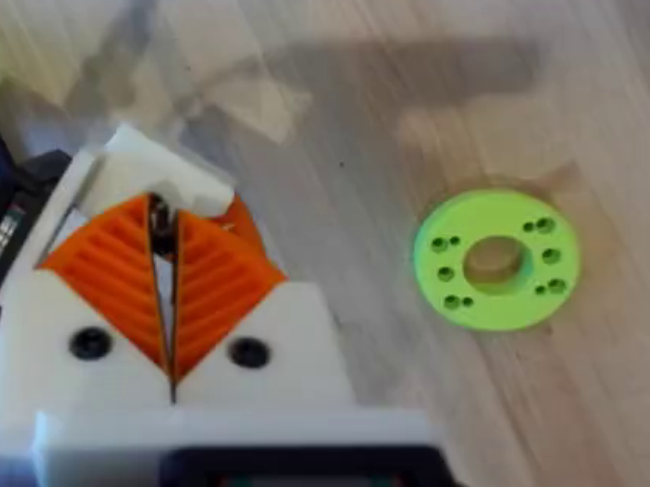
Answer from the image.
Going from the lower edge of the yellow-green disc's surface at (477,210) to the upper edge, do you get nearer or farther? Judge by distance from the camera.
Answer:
nearer
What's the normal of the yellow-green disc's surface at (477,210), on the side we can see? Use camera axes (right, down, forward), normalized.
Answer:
(0.02, 0.30, -0.96)
